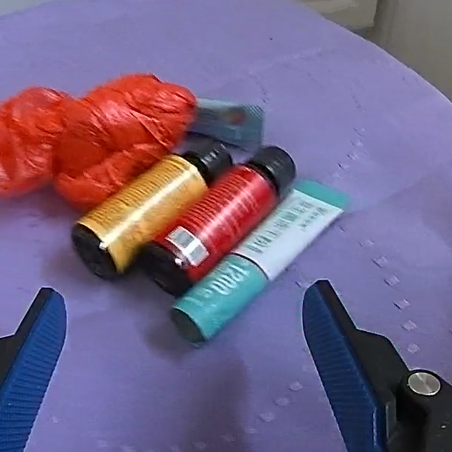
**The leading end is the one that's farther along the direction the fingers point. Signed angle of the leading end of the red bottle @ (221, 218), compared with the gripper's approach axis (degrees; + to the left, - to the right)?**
-45

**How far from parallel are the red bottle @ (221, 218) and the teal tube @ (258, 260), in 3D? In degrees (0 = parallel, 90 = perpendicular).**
6 degrees

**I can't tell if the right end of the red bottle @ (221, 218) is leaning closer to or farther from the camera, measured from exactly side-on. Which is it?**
farther from the camera

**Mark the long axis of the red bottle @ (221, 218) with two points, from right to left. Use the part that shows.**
(287, 153) and (154, 281)

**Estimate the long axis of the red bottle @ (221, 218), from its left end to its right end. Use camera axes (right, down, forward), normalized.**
(0.60, -0.58, 0.55)

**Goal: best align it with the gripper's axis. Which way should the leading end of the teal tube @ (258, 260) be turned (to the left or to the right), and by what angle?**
turn it 43 degrees to the left

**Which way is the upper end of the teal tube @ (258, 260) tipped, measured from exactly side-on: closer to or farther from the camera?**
farther from the camera

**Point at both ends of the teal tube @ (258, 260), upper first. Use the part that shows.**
(331, 182) and (182, 336)

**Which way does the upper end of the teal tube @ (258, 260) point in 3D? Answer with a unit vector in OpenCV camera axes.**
(0.59, -0.52, 0.62)

